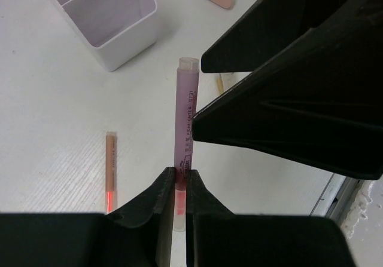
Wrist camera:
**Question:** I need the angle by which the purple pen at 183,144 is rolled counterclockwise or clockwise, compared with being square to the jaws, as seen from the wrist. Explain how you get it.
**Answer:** Ends: upper 188,57; lower 178,230
Axis, lower to upper (right, down, forward): (0.07, -0.90, -0.43)
Fingers: (0.00, -0.73, 0.68)
Result: 4° clockwise

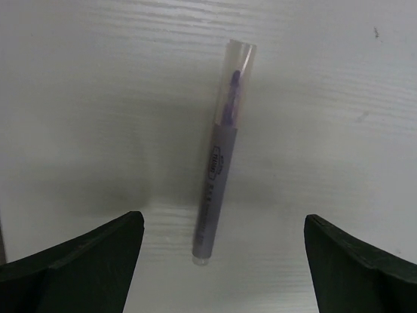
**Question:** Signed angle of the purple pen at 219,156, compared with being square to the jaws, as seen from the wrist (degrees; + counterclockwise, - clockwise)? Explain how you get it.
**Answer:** Ends: upper 241,42; lower 198,265
Axis, lower to upper (right, down, forward): (0.18, -0.96, -0.21)
Fingers: (0.06, -0.71, 0.70)
Result: -13

